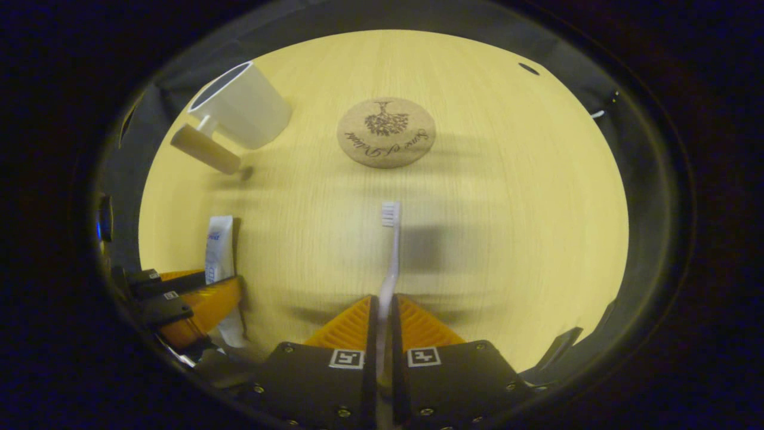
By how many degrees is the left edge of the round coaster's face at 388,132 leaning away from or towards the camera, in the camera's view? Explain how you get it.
Normal (right, down, forward): [-0.06, -0.16, -0.98]
Result: 2 degrees away
